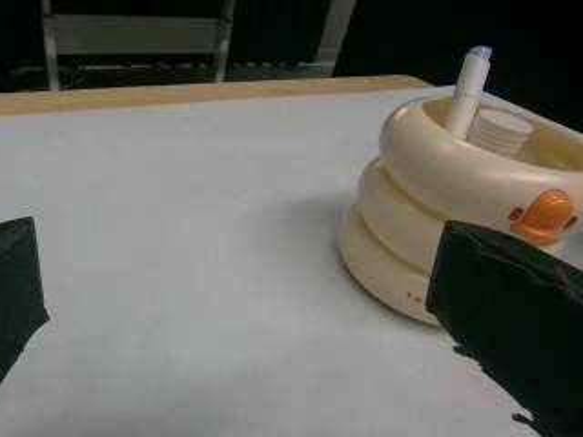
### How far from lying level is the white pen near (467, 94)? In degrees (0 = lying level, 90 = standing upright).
51 degrees

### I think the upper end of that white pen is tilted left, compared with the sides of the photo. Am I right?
no

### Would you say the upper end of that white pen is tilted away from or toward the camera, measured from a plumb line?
away from the camera

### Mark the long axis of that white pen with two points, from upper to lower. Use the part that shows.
(483, 46) and (452, 138)

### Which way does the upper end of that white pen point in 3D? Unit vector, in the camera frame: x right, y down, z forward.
(0.30, -0.95, 0.06)

